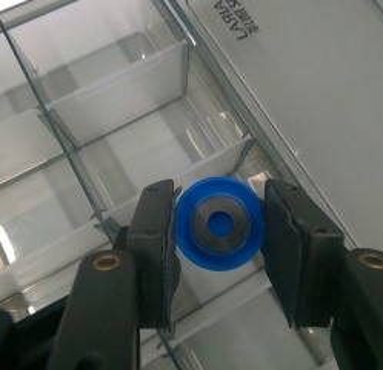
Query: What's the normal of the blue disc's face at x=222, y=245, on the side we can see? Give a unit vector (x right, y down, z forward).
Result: [-0.03, 0.08, -1.00]
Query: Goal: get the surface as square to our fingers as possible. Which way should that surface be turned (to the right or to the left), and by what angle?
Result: Turn it to the right by 2°.
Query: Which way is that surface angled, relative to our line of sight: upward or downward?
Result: Downward.
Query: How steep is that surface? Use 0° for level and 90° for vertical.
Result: 20°.
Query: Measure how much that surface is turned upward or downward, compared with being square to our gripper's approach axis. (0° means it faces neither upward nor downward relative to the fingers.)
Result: Upward by 13°.
